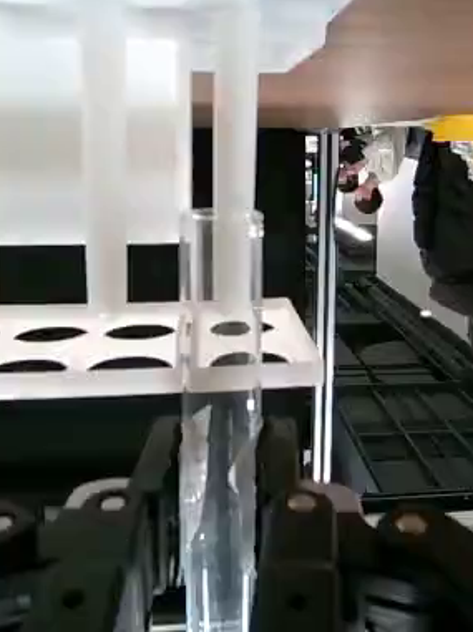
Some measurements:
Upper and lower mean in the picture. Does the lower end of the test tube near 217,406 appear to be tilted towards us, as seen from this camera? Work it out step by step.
Ends: lower 212,631; upper 222,210
Axis, upper to lower (right, down, forward): (-0.02, 0.99, 0.16)
Result: No.
